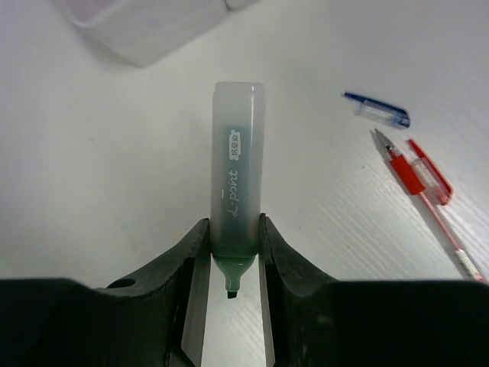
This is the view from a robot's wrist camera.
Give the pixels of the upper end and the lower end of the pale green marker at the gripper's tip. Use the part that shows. 239,82 and 233,297
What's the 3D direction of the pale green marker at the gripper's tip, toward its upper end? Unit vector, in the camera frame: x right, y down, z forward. x=0.03, y=-0.99, z=-0.12
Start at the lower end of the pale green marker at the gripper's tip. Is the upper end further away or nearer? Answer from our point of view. nearer
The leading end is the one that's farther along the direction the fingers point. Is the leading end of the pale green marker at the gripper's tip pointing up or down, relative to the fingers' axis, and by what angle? up by 47°
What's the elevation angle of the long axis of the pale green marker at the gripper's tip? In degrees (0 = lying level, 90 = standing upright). 7°
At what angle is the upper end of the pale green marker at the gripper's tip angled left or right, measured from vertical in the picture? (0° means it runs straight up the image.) right by 2°
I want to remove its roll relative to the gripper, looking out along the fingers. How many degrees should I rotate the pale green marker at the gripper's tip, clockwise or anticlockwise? turn it anticlockwise by 4°
